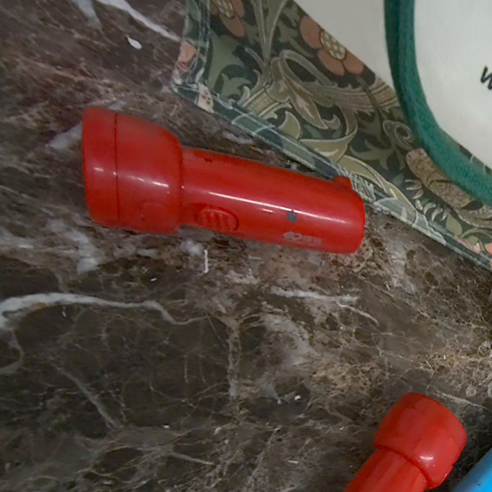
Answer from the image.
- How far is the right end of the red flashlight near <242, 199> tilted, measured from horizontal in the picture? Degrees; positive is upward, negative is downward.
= -12
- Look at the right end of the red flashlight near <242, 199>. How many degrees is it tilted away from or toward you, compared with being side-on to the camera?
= 10 degrees away from me
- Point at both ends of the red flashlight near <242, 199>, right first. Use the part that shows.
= <364, 226> and <83, 165>
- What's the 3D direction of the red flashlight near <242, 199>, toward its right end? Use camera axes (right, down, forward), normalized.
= x=0.98, y=0.09, z=0.18
